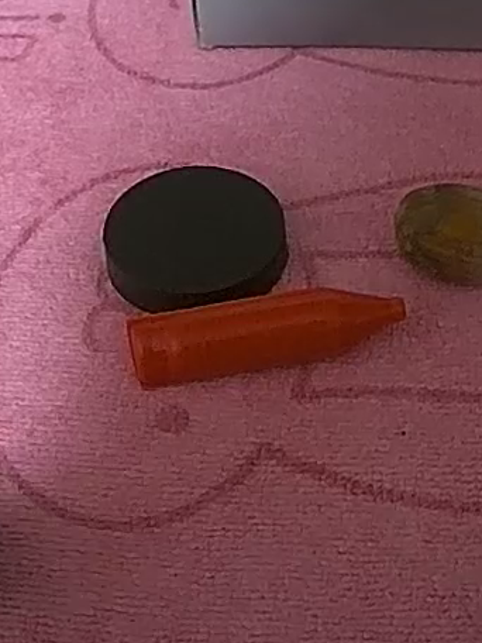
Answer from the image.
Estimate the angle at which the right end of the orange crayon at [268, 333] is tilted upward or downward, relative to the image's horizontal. 11 degrees upward.
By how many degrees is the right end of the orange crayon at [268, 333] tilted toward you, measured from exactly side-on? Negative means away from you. -7
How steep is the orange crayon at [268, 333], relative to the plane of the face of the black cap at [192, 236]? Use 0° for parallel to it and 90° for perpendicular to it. 1 degree.
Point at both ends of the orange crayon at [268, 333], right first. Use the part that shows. [405, 307] and [130, 358]
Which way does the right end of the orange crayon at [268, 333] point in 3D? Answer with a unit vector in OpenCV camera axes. [0.98, -0.18, 0.10]
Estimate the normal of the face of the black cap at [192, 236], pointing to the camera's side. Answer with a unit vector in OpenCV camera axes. [-0.06, -0.66, -0.75]
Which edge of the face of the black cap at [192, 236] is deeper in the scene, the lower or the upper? The upper edge.
